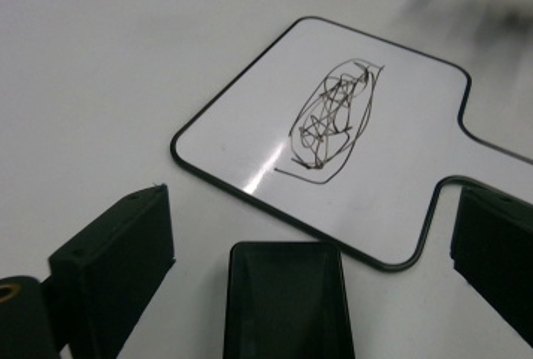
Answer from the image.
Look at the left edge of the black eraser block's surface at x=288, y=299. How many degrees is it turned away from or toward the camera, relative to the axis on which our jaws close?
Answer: 4 degrees toward.
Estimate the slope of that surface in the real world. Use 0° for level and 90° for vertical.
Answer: 1 degree.
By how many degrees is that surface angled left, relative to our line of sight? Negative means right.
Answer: -5
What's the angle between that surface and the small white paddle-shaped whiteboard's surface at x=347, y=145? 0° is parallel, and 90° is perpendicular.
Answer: 1 degree.
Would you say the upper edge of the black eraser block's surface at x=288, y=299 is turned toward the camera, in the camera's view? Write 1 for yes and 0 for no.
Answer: 0
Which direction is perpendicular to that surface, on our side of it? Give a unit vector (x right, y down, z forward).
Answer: (0.02, -0.59, -0.81)
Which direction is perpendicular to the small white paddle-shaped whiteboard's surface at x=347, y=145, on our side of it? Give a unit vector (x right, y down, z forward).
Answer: (0.02, -0.58, -0.81)
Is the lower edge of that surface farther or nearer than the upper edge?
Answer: Nearer.
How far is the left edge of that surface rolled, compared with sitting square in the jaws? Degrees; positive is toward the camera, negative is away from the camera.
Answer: 3
